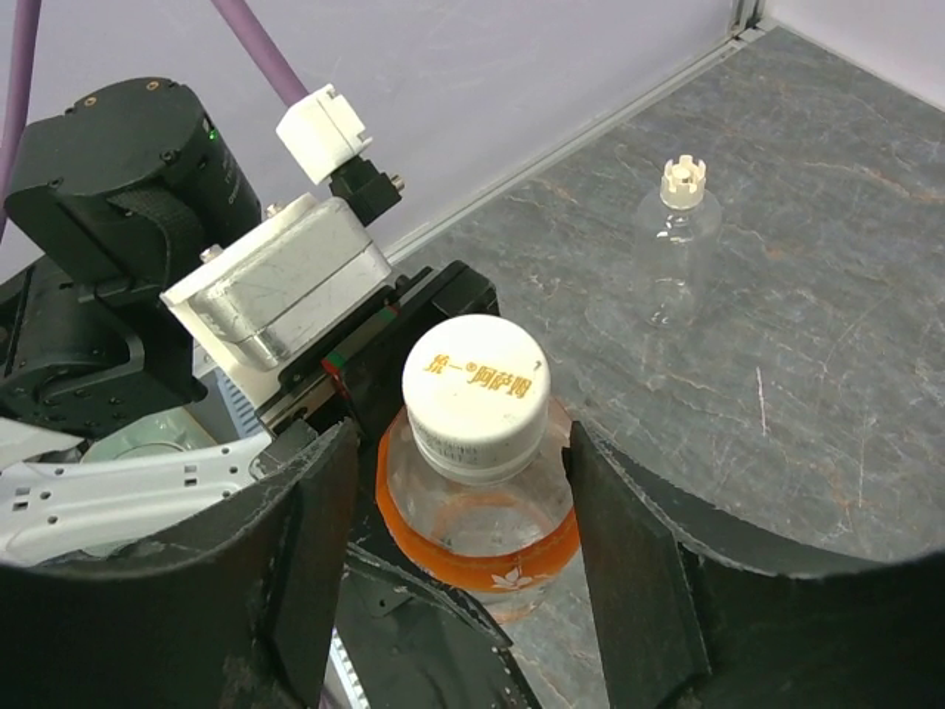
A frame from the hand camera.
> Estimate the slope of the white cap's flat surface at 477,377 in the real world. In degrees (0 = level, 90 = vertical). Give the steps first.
Normal (right, down, forward): (-0.08, -0.46, -0.88)
Up: (-0.21, -0.47, -0.86)
Result: 7°
